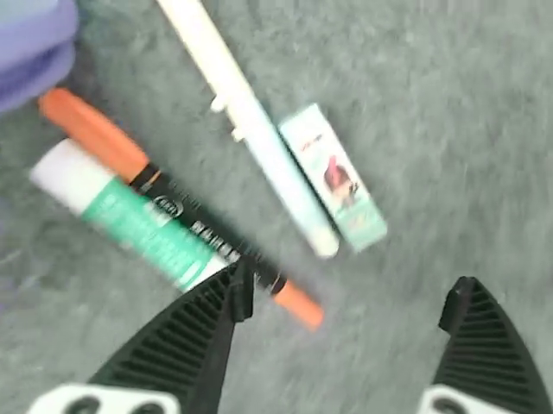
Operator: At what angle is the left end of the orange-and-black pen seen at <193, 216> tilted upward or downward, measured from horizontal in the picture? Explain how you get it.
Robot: Ends: left <44, 94>; right <322, 321>
Result: 39 deg upward
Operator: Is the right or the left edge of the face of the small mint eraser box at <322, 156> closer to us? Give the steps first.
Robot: Normal (right, down, forward): [0.09, 0.23, -0.97]
Result: the left edge
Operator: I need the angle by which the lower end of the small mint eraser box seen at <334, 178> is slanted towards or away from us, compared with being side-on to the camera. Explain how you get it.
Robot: Ends: lower <372, 243>; upper <296, 112>
Axis, upper to lower (right, down, forward): [0.52, 0.80, 0.29]
Result: 18 deg away from us
